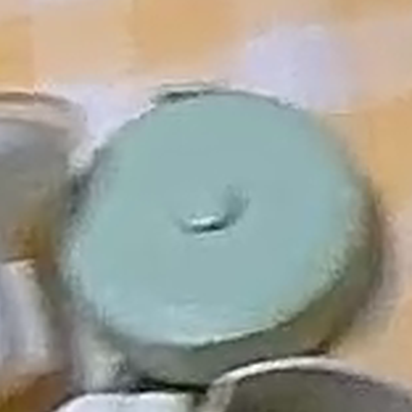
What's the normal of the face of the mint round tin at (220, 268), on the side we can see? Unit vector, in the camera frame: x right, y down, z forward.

x=-0.15, y=-0.57, z=-0.81

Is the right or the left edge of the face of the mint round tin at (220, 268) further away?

Left.

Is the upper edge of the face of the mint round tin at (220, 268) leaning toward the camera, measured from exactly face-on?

Nope.

